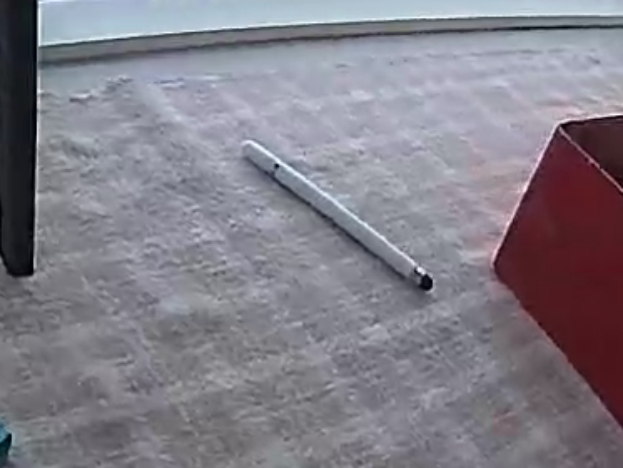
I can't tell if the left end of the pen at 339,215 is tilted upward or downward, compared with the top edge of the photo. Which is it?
Upward

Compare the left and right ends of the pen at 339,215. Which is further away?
The left end

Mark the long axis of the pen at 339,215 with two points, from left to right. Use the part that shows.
243,143 and 431,290

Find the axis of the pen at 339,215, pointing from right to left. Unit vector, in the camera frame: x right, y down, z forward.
[-0.76, -0.57, 0.32]

